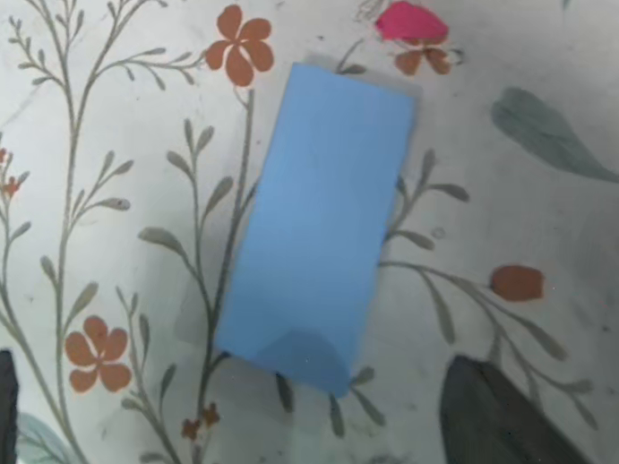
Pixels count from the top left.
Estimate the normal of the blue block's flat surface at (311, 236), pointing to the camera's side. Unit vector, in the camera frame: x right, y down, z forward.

x=-0.01, y=-0.03, z=-1.00

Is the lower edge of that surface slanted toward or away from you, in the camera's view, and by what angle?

1 deg toward me

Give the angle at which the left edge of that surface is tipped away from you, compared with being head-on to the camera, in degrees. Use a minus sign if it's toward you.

1

